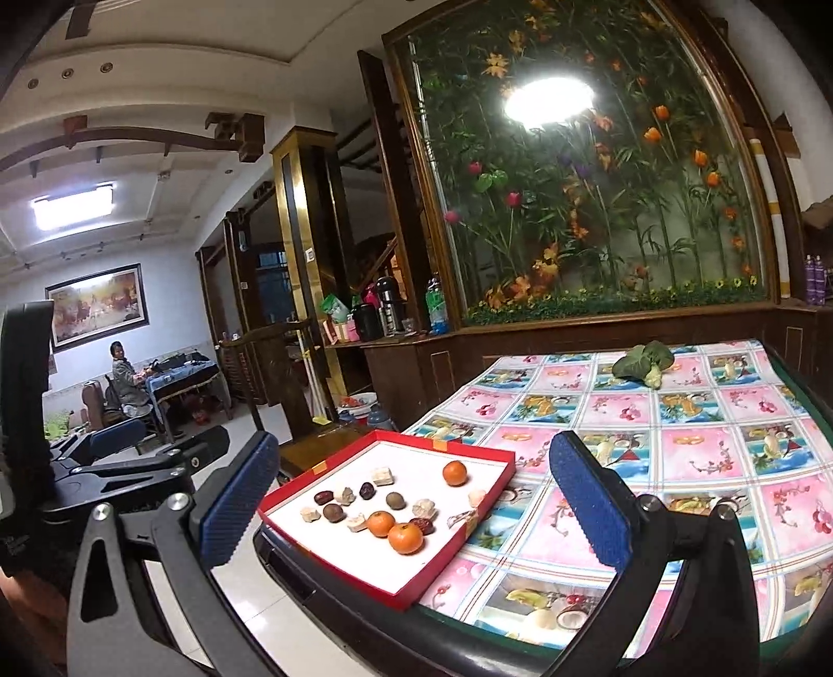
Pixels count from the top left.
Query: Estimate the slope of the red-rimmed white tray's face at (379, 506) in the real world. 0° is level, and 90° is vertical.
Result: 2 deg.
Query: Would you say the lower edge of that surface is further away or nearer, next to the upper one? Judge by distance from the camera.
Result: Nearer.
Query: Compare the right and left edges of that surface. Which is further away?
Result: The left edge.
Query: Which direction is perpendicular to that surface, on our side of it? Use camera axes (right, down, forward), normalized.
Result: (-0.18, -0.97, -0.16)
